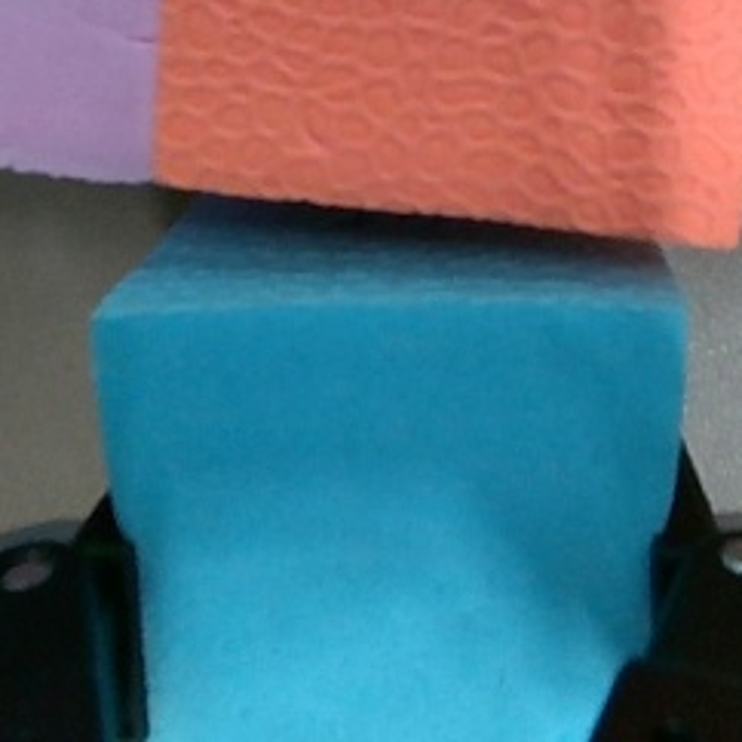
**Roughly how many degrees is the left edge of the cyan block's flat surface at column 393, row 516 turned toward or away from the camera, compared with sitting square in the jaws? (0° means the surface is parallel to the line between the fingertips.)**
0 degrees.

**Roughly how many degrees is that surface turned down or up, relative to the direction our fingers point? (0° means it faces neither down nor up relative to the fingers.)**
2 degrees down.

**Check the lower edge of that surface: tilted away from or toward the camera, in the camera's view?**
Away.

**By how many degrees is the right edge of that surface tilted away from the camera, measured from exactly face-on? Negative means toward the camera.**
-4

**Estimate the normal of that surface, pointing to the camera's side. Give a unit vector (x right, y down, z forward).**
(-0.08, 0.43, -0.90)

